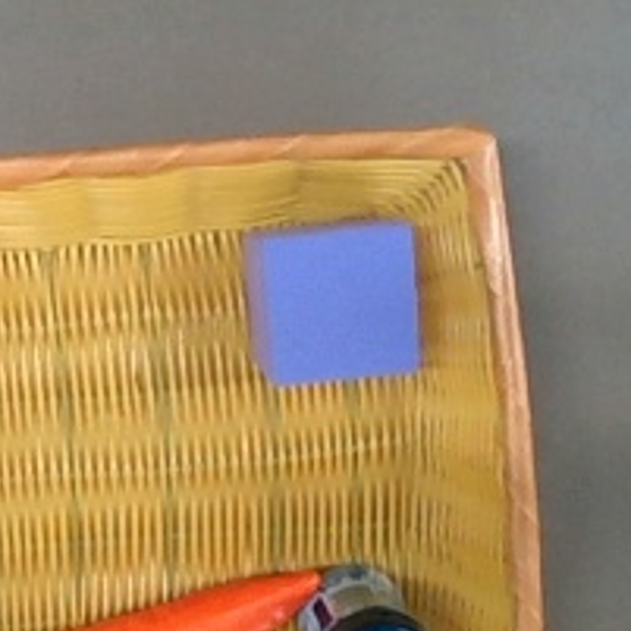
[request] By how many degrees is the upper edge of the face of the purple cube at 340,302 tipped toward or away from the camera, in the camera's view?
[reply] Toward by 4 degrees.
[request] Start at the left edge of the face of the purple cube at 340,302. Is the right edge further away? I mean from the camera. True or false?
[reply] True.
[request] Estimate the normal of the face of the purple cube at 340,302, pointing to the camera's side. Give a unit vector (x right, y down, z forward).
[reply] (0.17, 0.08, -0.98)
